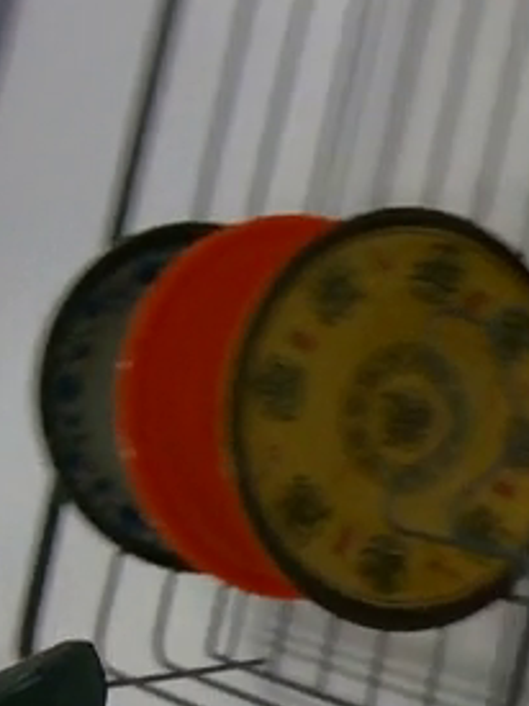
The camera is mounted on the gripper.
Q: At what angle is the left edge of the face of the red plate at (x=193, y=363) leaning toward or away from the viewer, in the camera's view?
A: 6 deg toward the viewer
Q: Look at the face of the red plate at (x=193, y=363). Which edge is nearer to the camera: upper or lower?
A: the lower edge
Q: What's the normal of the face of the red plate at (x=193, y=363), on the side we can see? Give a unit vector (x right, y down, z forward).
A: (0.17, -0.25, -0.95)
